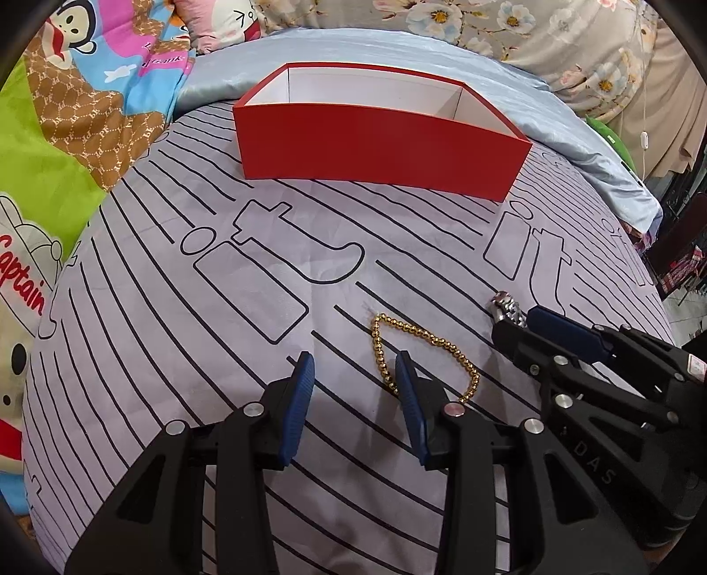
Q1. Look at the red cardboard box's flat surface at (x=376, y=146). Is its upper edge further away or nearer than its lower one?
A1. nearer

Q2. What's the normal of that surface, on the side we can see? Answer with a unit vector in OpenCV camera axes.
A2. x=-0.01, y=0.86, z=-0.51

